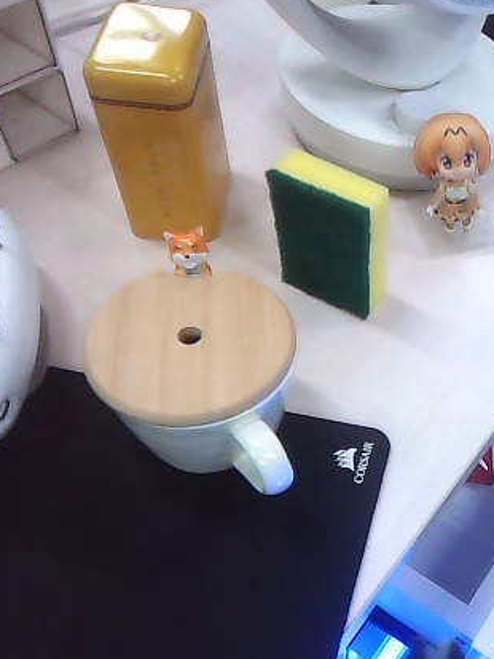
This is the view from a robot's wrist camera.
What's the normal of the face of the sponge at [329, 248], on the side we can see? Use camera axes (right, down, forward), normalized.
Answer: (-0.55, 0.68, -0.49)
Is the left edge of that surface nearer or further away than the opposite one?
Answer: Further away.
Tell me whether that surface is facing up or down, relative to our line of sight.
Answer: Down.
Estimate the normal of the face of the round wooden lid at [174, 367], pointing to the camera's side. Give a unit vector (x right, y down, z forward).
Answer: (-0.11, -0.62, -0.78)
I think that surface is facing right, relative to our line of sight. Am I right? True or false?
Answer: False.
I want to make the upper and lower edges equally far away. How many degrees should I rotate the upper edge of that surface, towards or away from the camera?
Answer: Turn it towards the camera by 36 deg.
